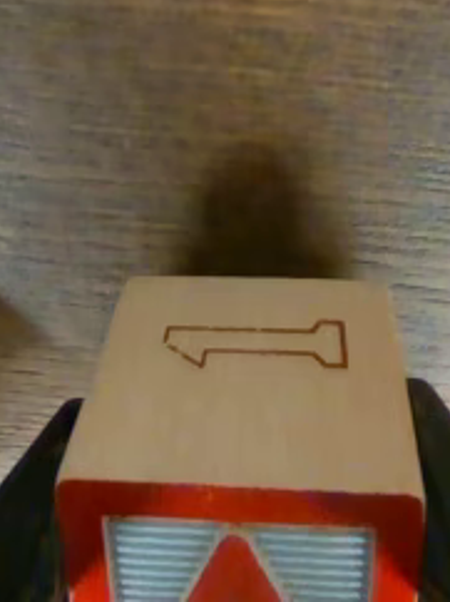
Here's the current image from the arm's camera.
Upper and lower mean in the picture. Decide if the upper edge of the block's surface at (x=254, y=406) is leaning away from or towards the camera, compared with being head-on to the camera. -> away
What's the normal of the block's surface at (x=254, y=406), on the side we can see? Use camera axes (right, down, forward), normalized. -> x=-0.01, y=-0.83, z=-0.56
